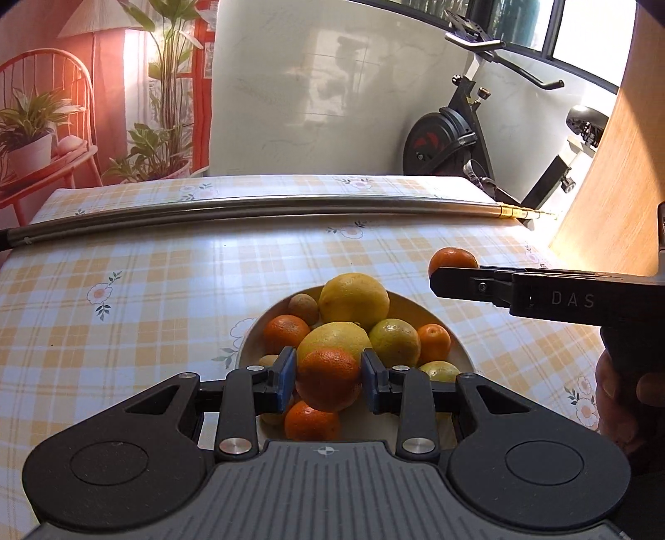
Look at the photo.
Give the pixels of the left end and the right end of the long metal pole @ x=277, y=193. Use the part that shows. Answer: x=6, y=227 and x=555, y=211
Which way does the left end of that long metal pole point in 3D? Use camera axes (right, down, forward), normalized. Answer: [-0.95, 0.07, -0.32]
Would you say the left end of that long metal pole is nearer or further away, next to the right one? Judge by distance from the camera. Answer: nearer
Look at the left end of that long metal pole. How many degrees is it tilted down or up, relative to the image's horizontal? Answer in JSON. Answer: {"direction": "down", "degrees": 2}
